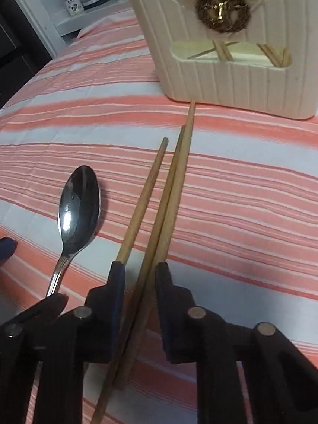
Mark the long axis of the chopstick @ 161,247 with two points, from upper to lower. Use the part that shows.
195,102 and 119,389
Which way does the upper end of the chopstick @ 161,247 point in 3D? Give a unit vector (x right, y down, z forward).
x=0.24, y=-0.88, z=0.41
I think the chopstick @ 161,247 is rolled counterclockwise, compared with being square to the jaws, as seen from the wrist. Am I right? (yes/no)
No
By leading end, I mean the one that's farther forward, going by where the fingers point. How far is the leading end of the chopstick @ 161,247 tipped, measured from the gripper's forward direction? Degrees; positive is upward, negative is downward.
50
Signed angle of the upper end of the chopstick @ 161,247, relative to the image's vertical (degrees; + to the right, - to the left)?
15
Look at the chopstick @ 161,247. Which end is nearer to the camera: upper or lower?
The lower end
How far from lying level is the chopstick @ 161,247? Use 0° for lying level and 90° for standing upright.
0 degrees
